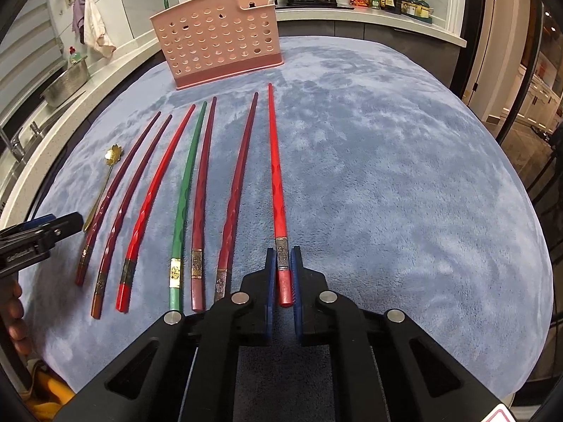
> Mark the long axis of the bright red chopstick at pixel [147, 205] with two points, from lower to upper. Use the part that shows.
[121, 312] and [194, 104]
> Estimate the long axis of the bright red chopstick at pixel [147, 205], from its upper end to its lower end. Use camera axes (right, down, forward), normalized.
(0.01, 0.84, -0.54)
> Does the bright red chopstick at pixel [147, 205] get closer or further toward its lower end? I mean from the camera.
closer
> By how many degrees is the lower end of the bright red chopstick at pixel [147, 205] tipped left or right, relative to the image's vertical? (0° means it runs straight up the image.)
left by 19 degrees
